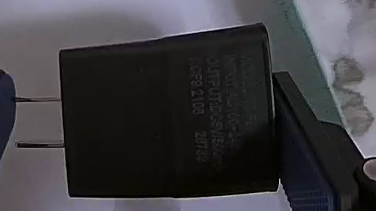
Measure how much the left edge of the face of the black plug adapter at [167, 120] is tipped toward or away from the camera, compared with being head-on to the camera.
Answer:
5° away from the camera
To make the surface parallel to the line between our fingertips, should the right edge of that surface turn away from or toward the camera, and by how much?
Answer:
Turn it 10° away from the camera
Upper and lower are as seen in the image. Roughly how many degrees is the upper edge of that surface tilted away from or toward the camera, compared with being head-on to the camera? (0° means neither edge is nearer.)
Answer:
7° toward the camera
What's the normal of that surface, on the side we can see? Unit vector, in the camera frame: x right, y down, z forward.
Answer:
[-0.05, 0.09, -1.00]
